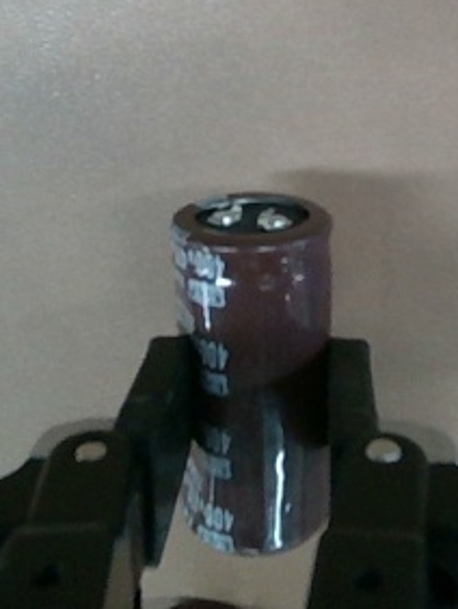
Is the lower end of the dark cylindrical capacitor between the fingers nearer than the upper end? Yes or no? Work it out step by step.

Ends: lower <257, 554>; upper <263, 193>
Axis, upper to lower (right, down, forward): x=0.00, y=0.93, z=0.38
Result: no

